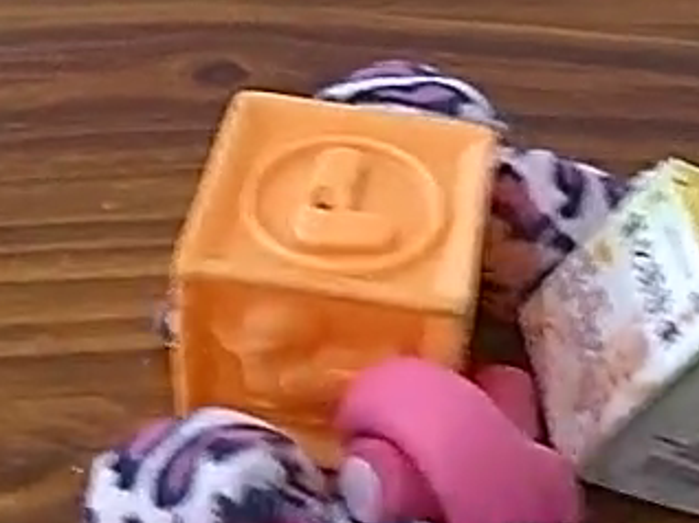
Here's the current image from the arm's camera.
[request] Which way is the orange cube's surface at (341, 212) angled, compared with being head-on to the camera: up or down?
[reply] Up
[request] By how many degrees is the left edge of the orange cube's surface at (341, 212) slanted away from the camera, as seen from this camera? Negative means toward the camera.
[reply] -4
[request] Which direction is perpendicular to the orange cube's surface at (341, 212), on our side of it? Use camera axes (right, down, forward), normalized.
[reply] [0.05, -0.67, -0.74]
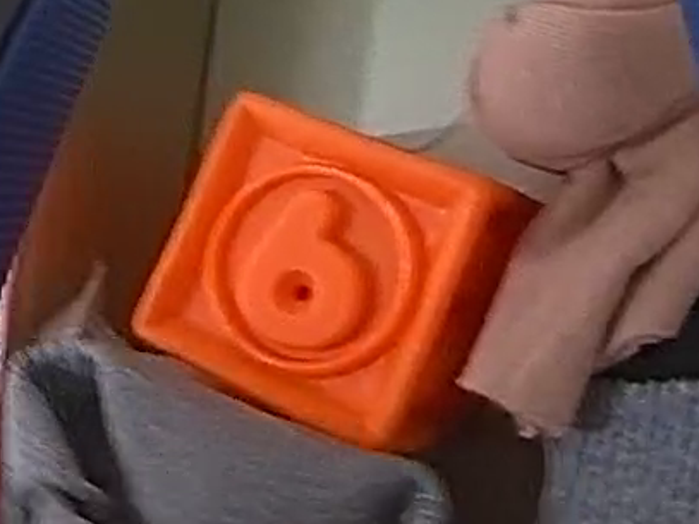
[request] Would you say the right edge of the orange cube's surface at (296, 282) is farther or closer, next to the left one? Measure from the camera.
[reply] Closer
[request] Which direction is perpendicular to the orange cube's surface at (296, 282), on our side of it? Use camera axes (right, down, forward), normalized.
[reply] [-0.41, -0.06, -0.91]
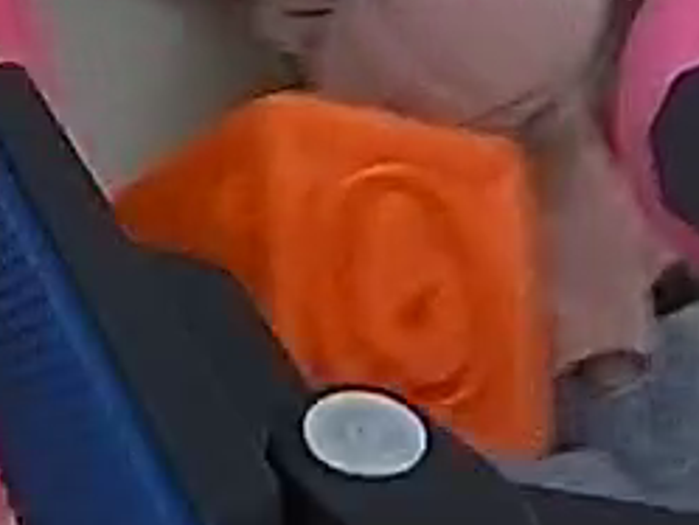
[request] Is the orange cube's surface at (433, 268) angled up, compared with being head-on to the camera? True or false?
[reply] True
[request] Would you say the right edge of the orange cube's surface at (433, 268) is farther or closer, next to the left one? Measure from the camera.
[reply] Farther
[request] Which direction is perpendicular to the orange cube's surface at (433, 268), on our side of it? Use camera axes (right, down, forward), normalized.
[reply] [0.64, -0.30, -0.70]
